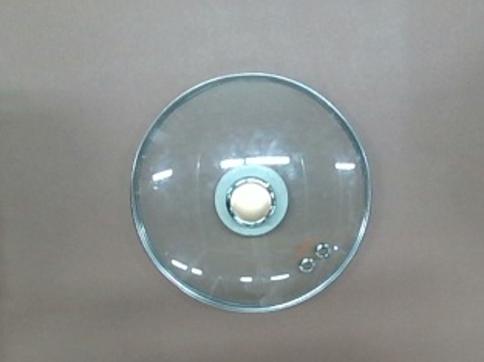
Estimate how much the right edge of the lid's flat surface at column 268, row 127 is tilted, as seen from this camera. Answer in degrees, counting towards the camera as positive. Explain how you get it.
Normal (right, down, forward): (-0.04, 0.05, -1.00)
Result: 0
